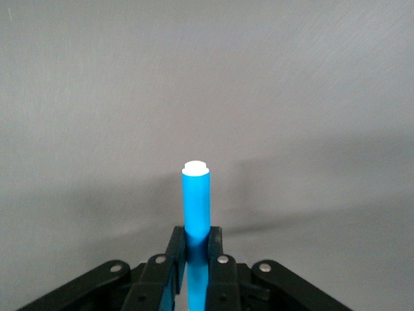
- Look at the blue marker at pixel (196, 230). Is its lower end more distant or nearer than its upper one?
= More distant
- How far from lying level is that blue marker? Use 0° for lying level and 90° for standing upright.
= 8 degrees
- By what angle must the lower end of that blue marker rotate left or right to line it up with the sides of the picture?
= Turn it 1 degree left
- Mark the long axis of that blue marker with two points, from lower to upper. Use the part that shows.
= (197, 310) and (195, 160)
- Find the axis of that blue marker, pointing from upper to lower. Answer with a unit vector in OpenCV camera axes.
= [0.00, 0.96, 0.28]
